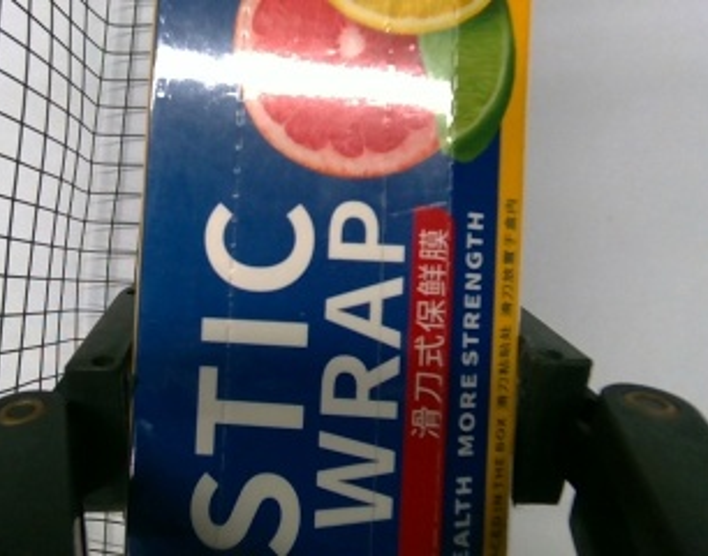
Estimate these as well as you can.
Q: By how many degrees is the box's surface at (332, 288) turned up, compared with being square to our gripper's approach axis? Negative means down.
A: 17
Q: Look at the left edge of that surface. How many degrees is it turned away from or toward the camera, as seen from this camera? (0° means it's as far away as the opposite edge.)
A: toward by 7°
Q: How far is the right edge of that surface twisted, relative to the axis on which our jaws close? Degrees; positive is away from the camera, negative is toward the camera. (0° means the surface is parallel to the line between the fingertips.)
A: -1
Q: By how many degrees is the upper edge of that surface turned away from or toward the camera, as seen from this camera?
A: toward by 2°
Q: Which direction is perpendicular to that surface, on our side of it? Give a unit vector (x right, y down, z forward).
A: x=0.17, y=0.01, z=-0.99
